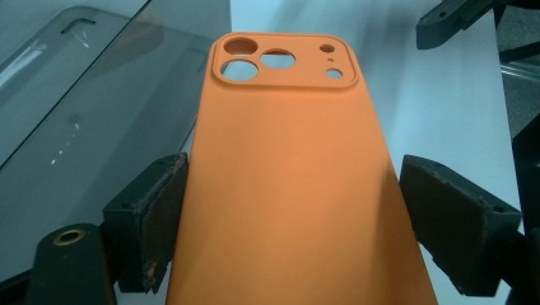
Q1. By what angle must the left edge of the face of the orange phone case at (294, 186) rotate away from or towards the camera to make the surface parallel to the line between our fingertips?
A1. Turn it 2° away from the camera.

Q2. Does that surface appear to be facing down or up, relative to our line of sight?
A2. Up.

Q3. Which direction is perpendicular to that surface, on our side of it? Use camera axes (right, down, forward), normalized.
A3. x=0.04, y=-0.56, z=-0.83

